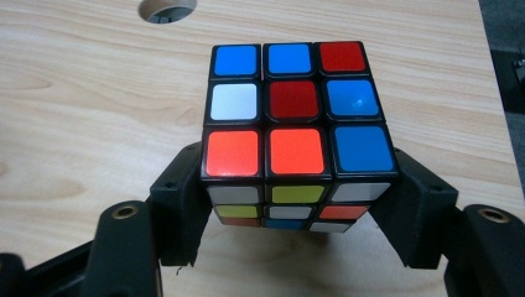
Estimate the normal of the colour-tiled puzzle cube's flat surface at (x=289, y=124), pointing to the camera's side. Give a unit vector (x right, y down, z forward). x=-0.03, y=-0.42, z=-0.90
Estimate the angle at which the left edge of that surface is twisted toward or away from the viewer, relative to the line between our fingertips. away by 2°
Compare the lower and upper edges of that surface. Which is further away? upper
